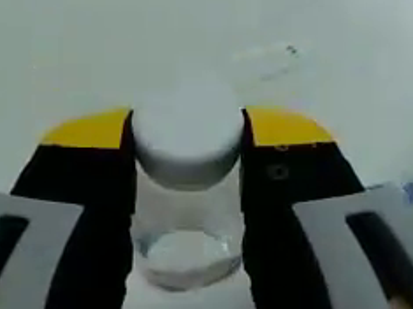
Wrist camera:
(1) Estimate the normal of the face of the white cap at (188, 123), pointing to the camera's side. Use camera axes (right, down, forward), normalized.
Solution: [-0.01, -0.45, -0.89]
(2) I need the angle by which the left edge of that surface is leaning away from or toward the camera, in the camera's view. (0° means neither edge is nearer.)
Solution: away by 3°
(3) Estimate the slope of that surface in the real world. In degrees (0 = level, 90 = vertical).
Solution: 9°
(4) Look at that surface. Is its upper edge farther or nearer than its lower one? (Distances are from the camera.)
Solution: farther
